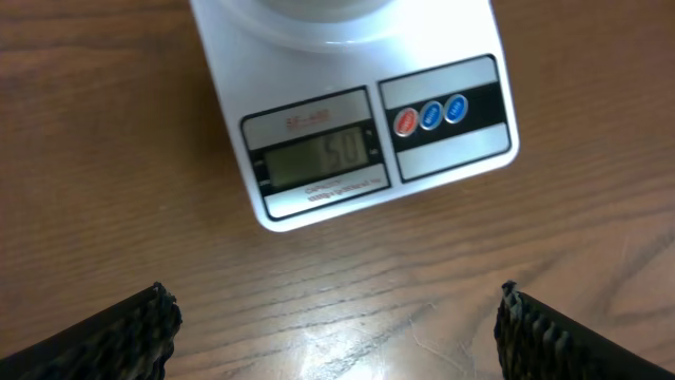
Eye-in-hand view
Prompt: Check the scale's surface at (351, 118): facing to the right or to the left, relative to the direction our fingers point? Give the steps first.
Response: Normal (right, down, forward): (0.14, 0.09, -0.99)
Fingers: (0.01, -0.44, 0.90)
Result: Right

